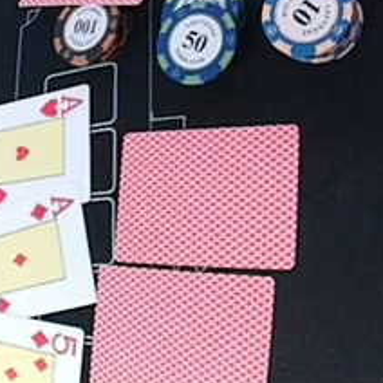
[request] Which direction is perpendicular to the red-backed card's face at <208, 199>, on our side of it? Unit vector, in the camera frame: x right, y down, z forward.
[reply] x=-0.41, y=-0.15, z=-0.90
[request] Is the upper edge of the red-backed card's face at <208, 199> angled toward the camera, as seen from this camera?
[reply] no
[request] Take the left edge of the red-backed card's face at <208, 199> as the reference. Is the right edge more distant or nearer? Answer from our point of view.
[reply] nearer
